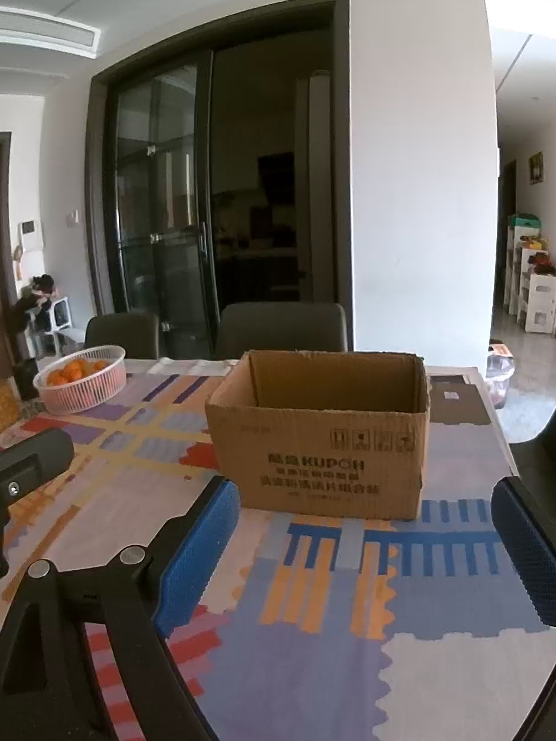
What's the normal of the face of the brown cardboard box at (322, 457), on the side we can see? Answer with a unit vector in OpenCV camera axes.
x=-0.30, y=0.44, z=-0.85
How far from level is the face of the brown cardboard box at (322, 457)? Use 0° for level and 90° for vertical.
87°
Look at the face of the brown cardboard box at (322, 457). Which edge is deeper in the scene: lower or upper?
Lower
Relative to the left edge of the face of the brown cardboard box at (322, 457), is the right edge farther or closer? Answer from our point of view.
Closer
